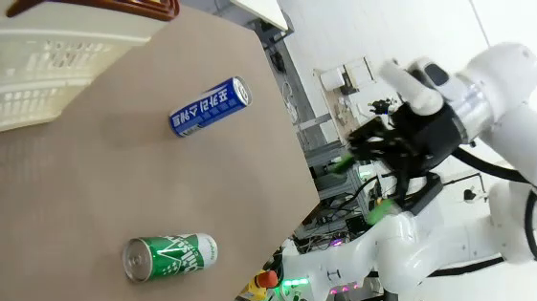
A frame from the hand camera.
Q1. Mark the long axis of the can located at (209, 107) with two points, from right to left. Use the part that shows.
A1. (247, 87) and (171, 128)

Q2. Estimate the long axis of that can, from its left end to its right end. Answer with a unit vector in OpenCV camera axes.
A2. [0.86, -0.36, -0.37]

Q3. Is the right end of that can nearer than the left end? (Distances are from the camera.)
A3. yes

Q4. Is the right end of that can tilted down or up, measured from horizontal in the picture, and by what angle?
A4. up by 28 degrees

